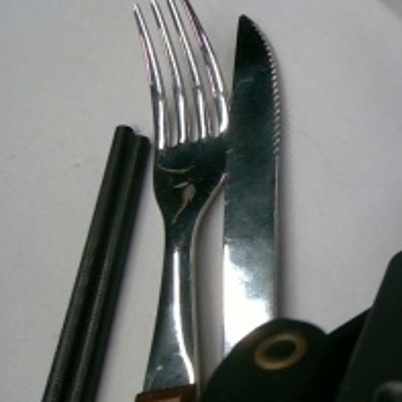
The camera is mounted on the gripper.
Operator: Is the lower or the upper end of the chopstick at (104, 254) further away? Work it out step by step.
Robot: Ends: upper (134, 128); lower (68, 401)
Axis, lower to upper (right, down, forward): [0.11, -0.94, 0.32]
Result: upper
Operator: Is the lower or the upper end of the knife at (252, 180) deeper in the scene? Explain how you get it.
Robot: Ends: lower (247, 349); upper (258, 18)
Axis, upper to lower (right, down, forward): [-0.05, 0.93, -0.37]
Result: upper
